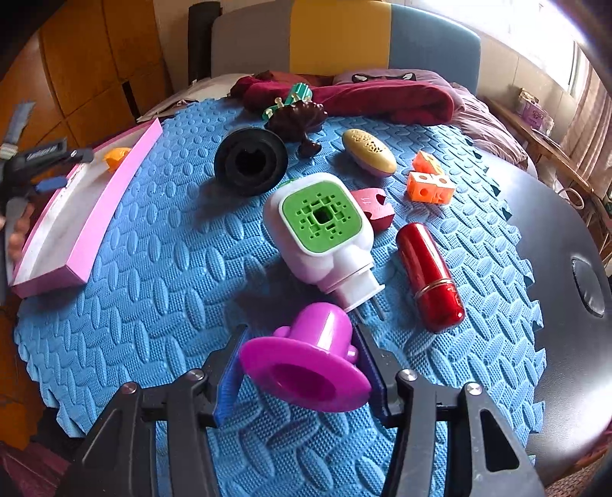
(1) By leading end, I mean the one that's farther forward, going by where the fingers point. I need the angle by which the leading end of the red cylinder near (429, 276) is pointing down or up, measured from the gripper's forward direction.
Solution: up by 42 degrees
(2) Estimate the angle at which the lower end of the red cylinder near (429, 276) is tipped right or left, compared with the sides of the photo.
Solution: right by 18 degrees
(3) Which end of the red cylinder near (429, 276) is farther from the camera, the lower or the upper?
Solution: upper
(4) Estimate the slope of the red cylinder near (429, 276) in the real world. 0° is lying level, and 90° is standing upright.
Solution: 1 degree
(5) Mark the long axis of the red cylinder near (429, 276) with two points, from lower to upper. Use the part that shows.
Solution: (444, 330) and (409, 223)
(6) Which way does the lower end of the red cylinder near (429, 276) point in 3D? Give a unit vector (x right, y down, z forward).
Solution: [0.04, 0.79, -0.62]
